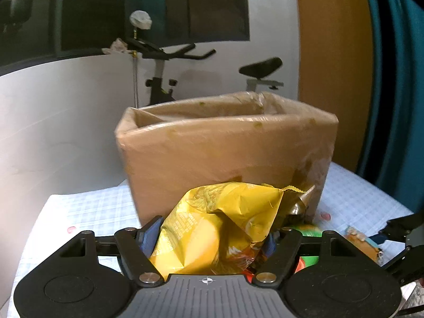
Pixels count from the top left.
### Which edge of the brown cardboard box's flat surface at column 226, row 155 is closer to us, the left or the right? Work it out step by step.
Normal (right, down, forward): [0.33, 0.39, -0.86]
Result: left

